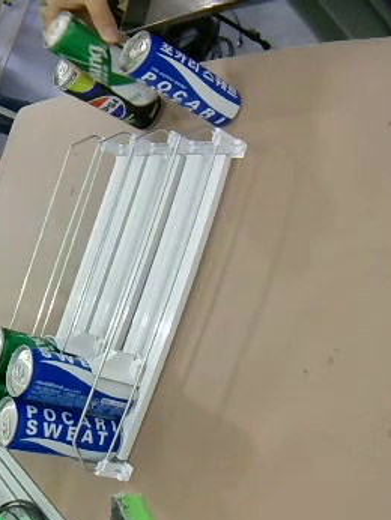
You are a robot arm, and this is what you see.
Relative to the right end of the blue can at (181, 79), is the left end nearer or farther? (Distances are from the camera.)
nearer
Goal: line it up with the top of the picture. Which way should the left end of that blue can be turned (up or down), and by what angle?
turn it 31° down
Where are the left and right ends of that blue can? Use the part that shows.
(124, 46) and (236, 114)
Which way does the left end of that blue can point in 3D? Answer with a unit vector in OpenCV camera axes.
x=-0.71, y=-0.30, z=-0.64
